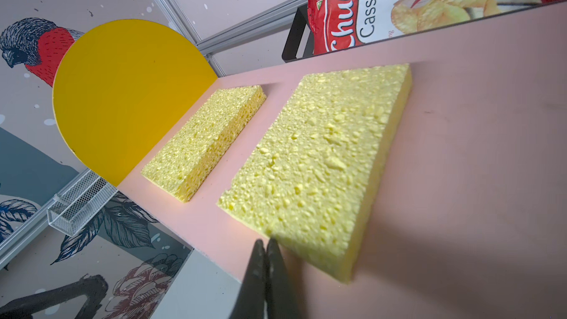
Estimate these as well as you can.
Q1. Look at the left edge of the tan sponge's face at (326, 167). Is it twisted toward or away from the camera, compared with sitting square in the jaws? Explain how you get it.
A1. Normal (right, down, forward): [-0.39, -0.60, -0.70]
Line between the fingertips: [1.00, -0.01, 0.09]
Result: away from the camera

